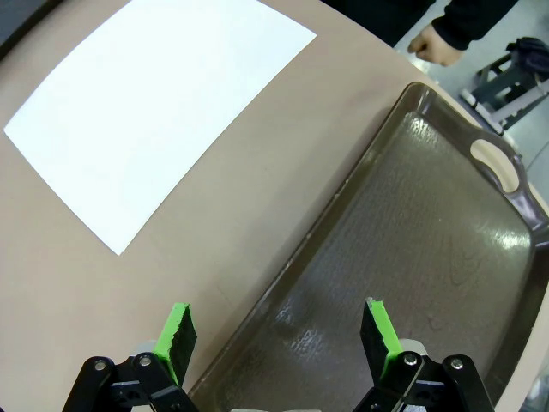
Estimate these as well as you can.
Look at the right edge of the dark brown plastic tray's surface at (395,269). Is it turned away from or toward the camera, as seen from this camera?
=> Away.
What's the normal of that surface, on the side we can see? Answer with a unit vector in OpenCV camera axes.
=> (0.14, -0.21, -0.97)
